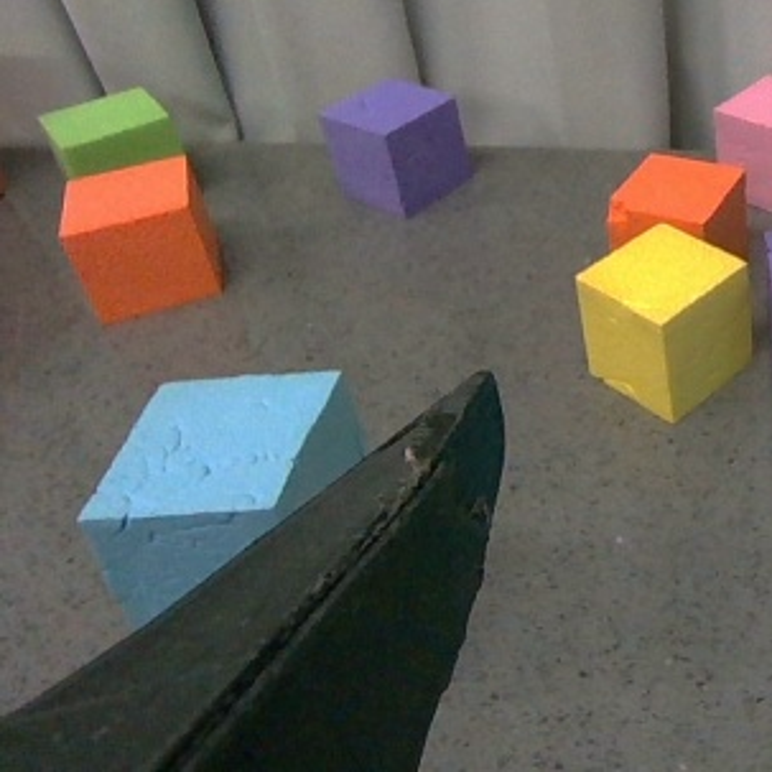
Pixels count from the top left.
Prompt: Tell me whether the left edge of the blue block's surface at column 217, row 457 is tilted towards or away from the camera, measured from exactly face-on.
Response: away

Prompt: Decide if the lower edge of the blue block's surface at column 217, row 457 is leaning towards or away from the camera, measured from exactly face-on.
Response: towards

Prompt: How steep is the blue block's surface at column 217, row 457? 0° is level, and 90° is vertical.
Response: 5°

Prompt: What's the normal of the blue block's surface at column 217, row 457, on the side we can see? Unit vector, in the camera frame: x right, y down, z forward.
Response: (-0.31, -0.71, -0.63)

